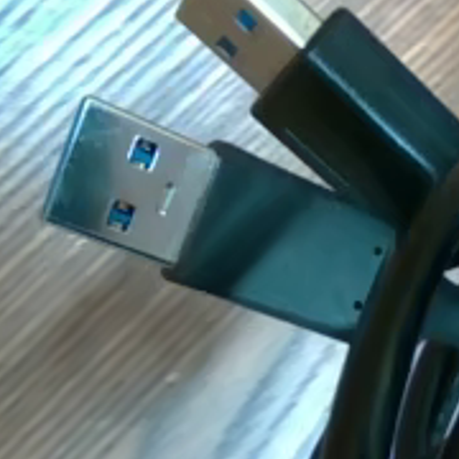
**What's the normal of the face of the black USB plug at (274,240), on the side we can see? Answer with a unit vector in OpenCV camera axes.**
[0.36, 0.18, -0.92]

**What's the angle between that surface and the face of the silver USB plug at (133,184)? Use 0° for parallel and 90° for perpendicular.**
13 degrees.

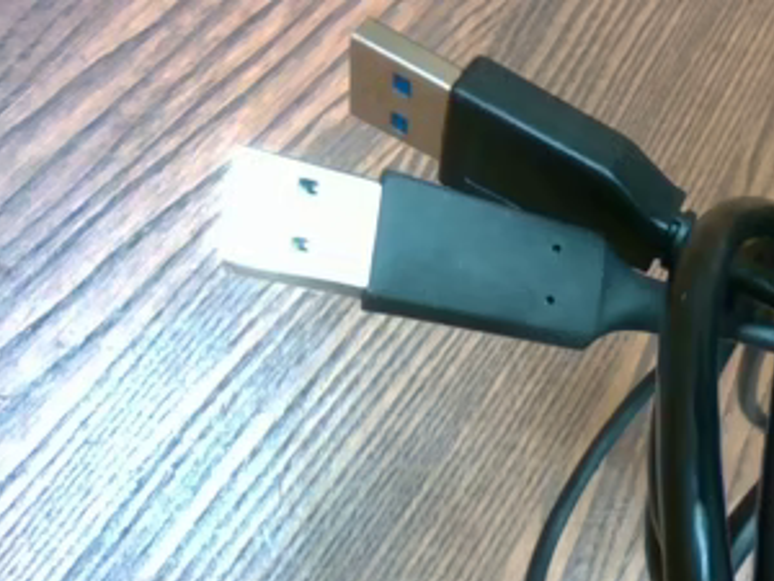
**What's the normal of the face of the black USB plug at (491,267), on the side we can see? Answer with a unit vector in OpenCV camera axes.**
[0.12, -0.03, -0.99]

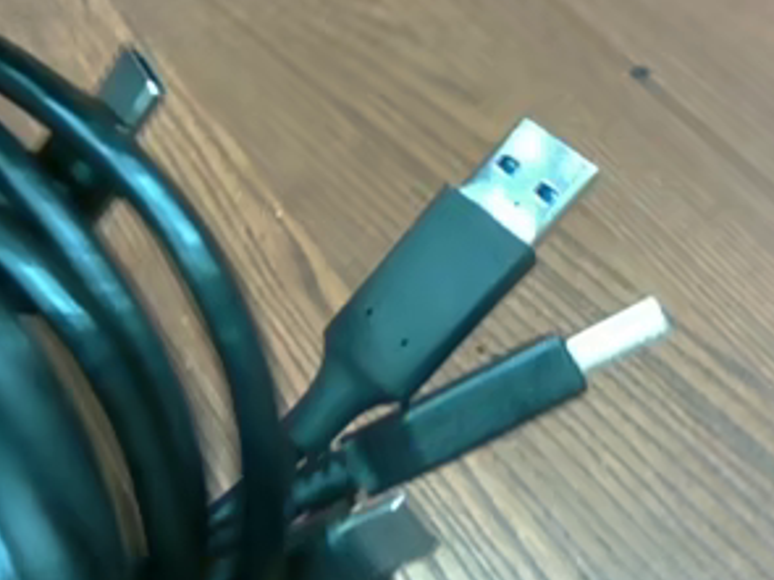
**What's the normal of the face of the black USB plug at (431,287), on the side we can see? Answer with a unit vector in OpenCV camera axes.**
[-0.24, -0.25, -0.94]

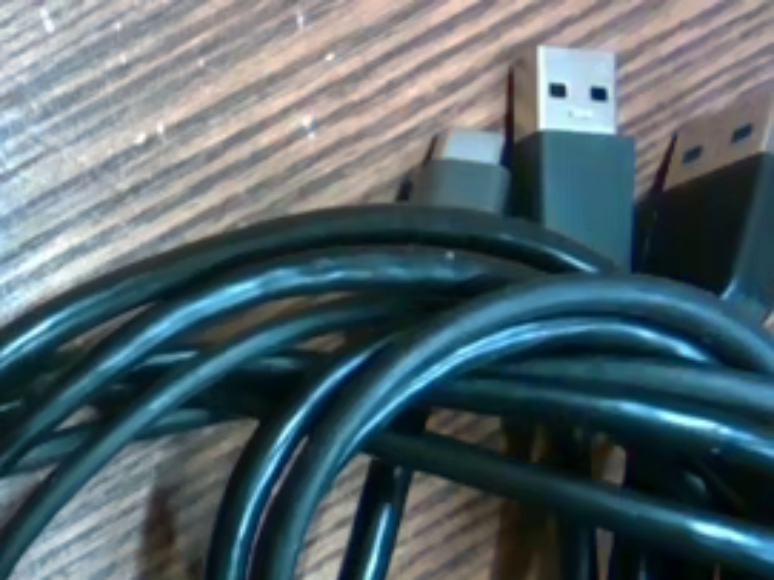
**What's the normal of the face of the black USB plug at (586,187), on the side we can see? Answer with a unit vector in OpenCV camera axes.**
[0.51, -0.40, -0.77]

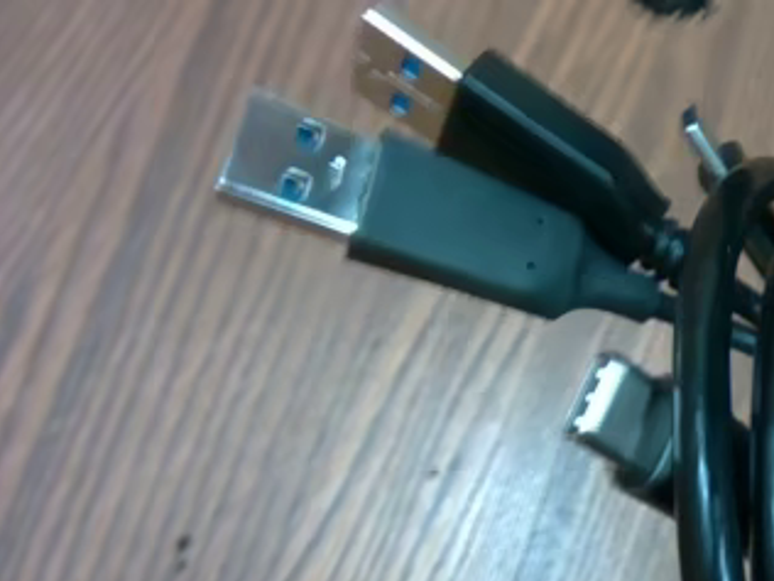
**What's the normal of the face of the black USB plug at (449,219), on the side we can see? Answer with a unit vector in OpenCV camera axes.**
[0.22, -0.17, -0.96]

